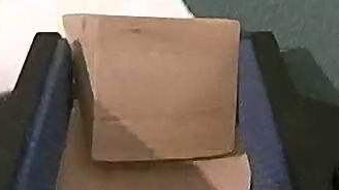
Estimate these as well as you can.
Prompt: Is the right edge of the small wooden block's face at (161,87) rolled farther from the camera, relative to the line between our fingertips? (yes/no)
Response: yes

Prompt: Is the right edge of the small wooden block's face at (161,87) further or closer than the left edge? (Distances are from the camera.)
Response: further

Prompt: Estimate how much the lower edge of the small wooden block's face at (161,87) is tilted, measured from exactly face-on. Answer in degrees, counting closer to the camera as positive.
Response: -5

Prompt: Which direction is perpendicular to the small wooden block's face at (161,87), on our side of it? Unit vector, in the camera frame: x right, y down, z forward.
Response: (0.20, 0.10, -0.98)

